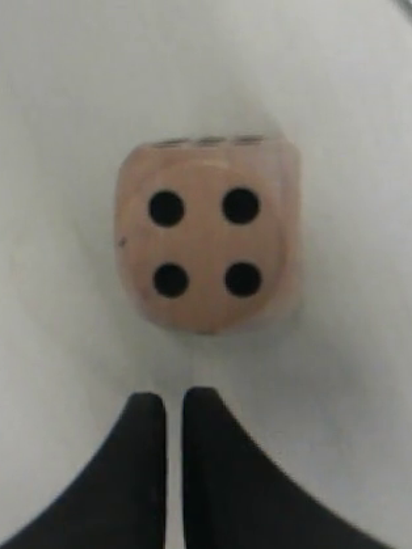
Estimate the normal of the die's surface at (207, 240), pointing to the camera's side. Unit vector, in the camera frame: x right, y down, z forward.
x=-0.12, y=0.21, z=-0.97
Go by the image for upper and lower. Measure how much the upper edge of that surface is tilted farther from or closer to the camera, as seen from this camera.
Closer by 9°.
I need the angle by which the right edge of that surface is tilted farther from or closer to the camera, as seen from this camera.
Closer by 7°.
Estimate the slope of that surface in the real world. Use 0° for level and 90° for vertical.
3°.
